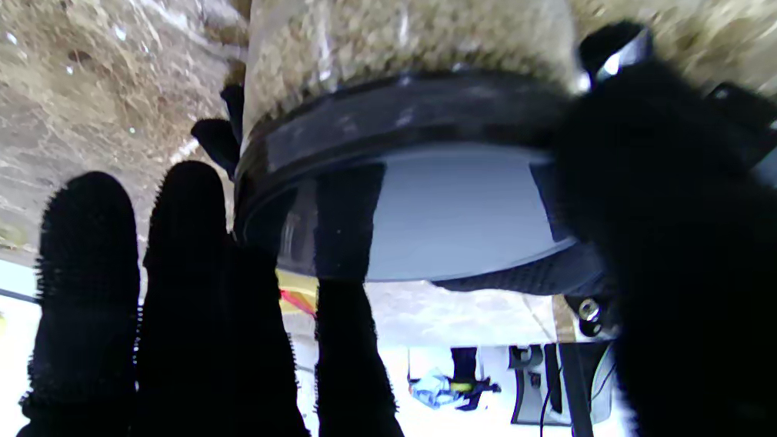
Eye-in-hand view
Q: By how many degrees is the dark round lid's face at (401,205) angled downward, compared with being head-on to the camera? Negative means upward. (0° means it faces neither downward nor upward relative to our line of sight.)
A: 58
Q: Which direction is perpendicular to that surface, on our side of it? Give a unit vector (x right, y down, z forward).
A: [0.07, 0.86, -0.50]
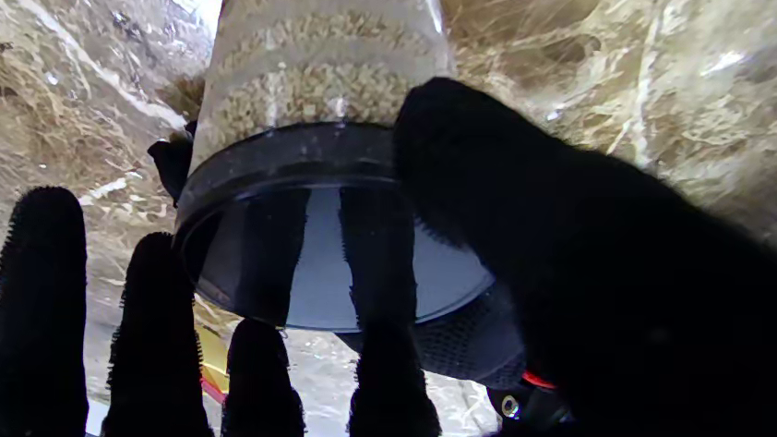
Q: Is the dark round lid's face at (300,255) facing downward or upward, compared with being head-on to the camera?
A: downward
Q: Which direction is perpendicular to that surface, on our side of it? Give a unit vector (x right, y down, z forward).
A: [0.04, 0.78, -0.63]
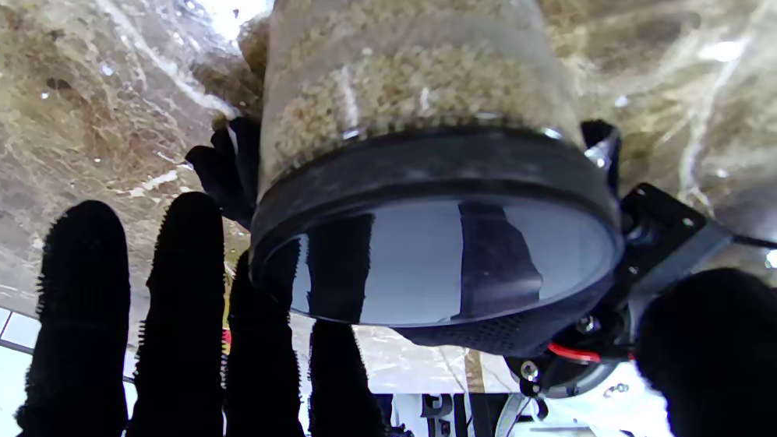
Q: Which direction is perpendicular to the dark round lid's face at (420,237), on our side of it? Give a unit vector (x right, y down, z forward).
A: [0.11, 0.81, -0.57]
